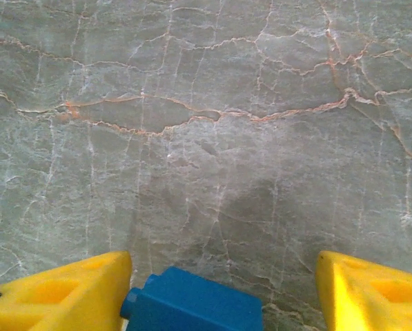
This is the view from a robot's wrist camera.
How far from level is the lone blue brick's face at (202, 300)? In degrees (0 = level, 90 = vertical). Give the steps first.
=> Normal (right, down, forward): x=0.28, y=-0.96, z=-0.03
Up: x=-0.17, y=-0.13, z=-0.98
Result: 84 deg.
